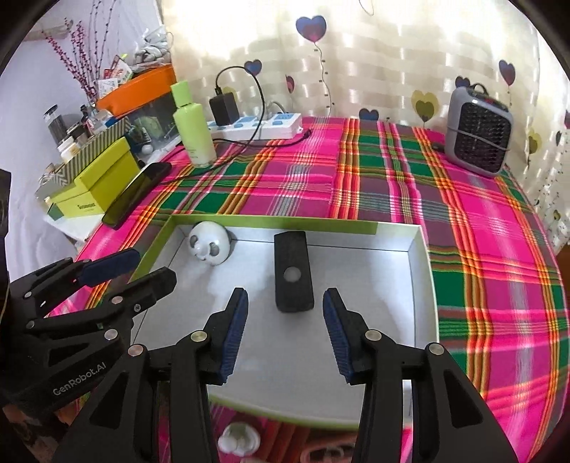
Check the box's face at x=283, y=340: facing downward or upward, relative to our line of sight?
Up
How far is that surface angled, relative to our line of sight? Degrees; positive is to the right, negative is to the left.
-9
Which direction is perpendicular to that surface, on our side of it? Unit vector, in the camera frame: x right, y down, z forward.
[-0.15, -0.65, -0.74]
